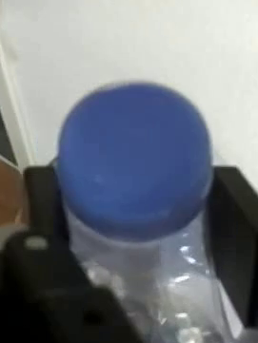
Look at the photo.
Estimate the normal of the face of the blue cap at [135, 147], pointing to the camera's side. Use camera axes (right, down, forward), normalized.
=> (0.06, -0.45, -0.89)
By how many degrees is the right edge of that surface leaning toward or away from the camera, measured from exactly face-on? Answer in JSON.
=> {"direction": "away", "degrees": 4}
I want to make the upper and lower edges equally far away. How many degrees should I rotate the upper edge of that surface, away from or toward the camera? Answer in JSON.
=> {"turn": "toward", "degrees": 29}
